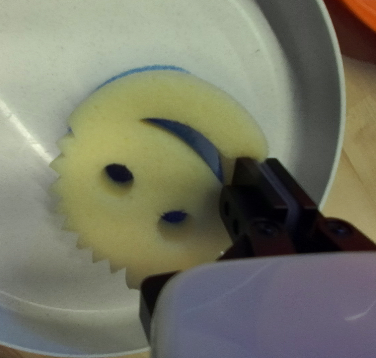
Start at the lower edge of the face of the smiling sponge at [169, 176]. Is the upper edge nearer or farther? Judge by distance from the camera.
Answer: nearer
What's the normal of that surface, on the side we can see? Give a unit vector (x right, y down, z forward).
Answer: (0.02, 0.40, -0.92)
